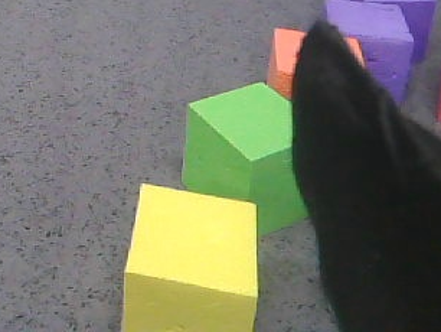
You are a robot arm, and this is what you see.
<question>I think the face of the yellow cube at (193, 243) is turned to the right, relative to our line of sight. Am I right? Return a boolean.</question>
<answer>True</answer>
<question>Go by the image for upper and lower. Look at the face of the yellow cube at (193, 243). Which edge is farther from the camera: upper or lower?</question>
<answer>The upper edge</answer>
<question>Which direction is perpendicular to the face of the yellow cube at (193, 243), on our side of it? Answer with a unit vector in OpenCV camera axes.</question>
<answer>x=0.13, y=-0.77, z=-0.62</answer>
